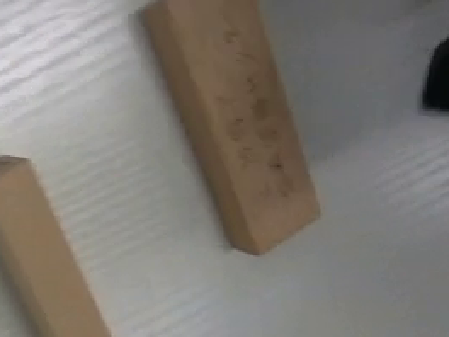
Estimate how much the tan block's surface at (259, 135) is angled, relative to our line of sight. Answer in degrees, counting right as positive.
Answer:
33
